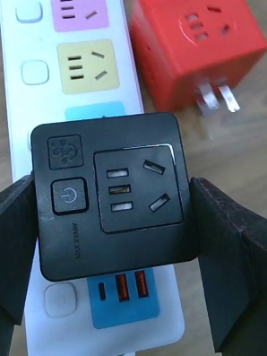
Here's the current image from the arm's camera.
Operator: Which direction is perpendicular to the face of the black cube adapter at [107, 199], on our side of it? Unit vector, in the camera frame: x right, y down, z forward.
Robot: (0.10, -0.20, -0.97)
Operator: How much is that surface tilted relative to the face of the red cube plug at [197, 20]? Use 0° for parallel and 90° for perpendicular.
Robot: 1 degree.
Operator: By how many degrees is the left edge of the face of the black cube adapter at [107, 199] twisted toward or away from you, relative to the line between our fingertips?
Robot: Toward by 6 degrees.
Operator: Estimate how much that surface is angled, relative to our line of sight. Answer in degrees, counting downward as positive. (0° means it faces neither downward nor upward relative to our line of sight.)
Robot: -8
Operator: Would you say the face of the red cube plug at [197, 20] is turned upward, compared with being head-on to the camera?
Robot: Yes.
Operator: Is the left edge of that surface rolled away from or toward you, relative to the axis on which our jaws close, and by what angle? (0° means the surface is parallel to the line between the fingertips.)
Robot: Toward by 7 degrees.
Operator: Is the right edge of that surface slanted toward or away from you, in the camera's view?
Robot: Away.
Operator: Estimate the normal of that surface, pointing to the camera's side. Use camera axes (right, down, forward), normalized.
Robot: (0.12, -0.18, -0.98)
